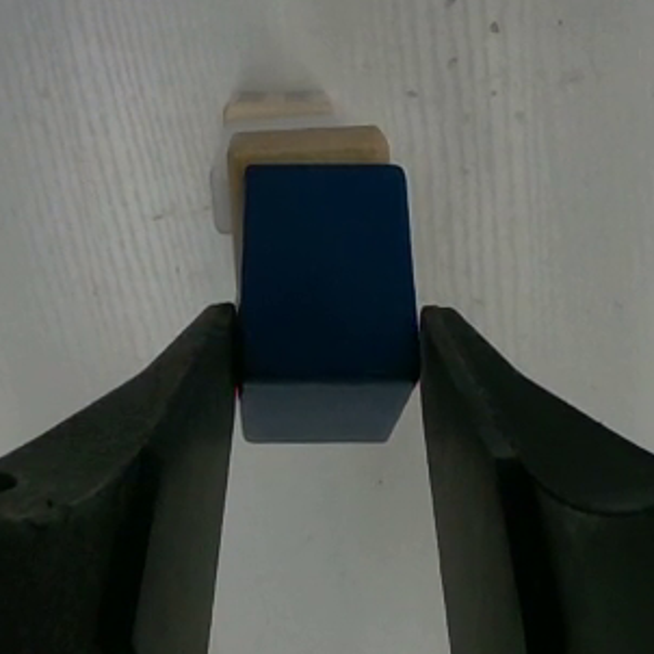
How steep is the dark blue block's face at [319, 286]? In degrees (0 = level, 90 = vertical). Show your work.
Normal (right, down, forward): [0.03, -0.32, -0.95]
Up: [0.04, 0.38, -0.92]
Result: 41°
